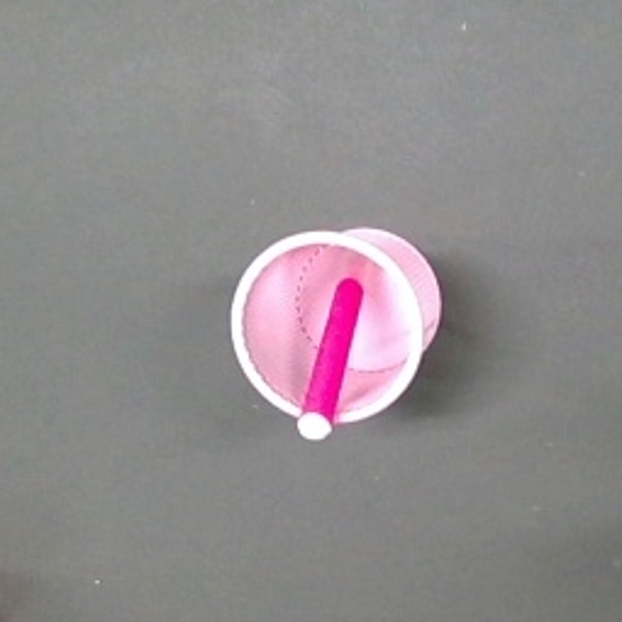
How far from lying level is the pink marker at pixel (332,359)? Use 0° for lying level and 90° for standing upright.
60°
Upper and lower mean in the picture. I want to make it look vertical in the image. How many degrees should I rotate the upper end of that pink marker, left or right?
Turn it left by 14°
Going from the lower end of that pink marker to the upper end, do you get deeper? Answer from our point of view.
Yes
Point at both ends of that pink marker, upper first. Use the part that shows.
(353,278) and (311,439)
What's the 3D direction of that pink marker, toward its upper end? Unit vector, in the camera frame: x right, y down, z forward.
(0.19, -0.61, 0.77)
